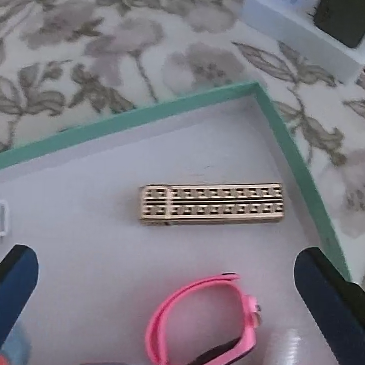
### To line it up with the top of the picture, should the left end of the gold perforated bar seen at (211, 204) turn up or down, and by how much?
Turn it 2 deg up

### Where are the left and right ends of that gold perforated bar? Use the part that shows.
(139, 205) and (284, 201)

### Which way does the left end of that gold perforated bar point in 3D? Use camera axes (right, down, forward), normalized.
(-1.00, 0.02, 0.01)

